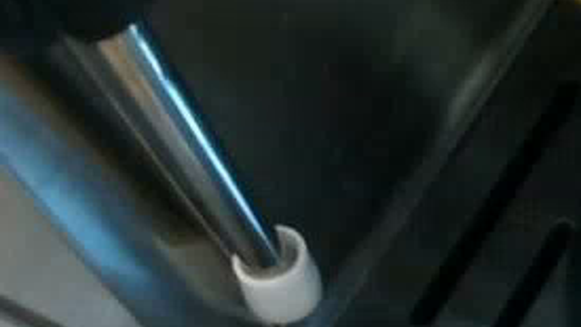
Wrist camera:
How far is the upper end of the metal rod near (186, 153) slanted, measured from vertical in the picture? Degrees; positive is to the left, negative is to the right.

34

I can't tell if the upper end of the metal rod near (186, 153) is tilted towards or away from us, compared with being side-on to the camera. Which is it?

towards

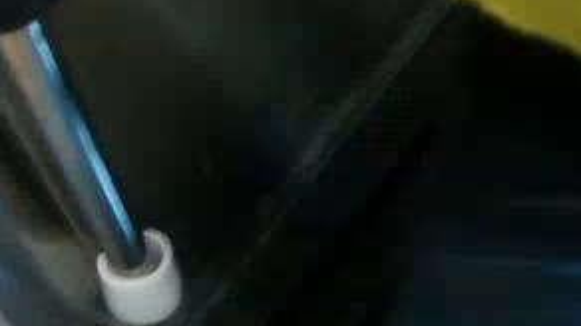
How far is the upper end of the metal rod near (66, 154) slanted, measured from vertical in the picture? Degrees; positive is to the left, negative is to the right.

26

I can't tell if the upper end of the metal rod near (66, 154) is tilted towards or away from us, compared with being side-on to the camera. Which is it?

towards

